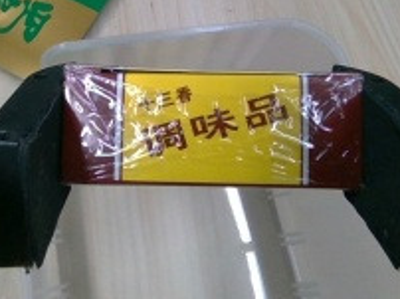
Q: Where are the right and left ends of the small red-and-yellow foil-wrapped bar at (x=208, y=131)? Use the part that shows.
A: (x=365, y=138) and (x=63, y=125)
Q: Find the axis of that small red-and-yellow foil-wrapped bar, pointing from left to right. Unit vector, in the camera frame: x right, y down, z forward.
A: x=0.99, y=0.03, z=0.11
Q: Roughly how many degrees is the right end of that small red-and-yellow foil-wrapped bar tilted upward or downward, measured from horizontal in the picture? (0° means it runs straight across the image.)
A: Down by 2 degrees
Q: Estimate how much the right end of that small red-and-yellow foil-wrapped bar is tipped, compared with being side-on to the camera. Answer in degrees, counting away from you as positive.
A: 8
